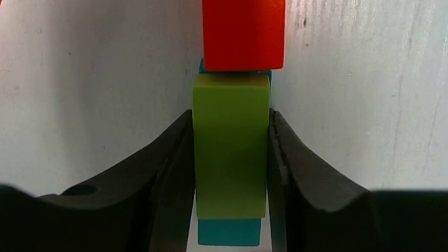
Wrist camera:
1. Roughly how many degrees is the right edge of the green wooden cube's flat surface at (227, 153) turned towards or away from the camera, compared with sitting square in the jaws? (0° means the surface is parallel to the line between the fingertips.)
2 deg away
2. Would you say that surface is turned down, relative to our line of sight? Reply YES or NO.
YES
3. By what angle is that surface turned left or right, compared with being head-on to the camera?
2 deg left
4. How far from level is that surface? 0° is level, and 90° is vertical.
0 deg
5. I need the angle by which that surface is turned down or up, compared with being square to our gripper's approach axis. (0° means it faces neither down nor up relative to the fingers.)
32 deg up
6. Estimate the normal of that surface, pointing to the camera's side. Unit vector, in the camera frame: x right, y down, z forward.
[-0.04, 0.43, -0.90]
